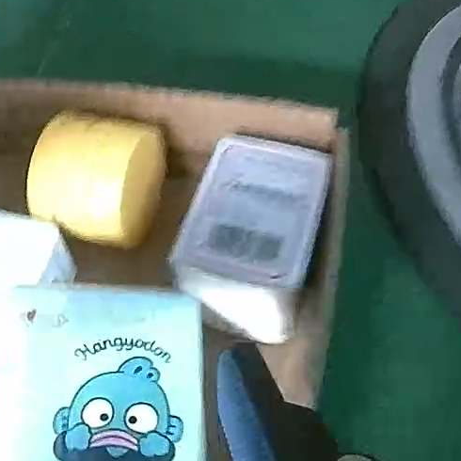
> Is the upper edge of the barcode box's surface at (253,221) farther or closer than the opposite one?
farther
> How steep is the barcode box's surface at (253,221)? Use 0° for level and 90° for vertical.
5 degrees
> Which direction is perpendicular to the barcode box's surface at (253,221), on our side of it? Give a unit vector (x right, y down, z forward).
(-0.14, -0.55, -0.83)
